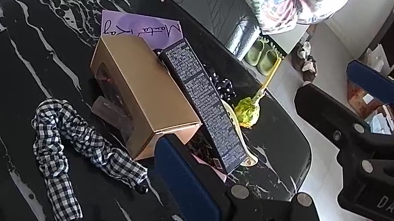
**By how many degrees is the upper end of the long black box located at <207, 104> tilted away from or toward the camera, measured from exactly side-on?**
7 degrees toward the camera

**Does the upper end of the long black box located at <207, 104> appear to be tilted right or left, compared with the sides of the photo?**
Left

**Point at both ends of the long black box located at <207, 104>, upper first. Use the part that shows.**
<171, 43> and <238, 168>

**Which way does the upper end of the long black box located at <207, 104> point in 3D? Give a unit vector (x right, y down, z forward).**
[-0.50, -0.86, -0.11]

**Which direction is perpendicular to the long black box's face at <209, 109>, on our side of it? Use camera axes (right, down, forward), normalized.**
[0.42, -0.13, -0.90]

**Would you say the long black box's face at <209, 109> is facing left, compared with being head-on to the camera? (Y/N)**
N

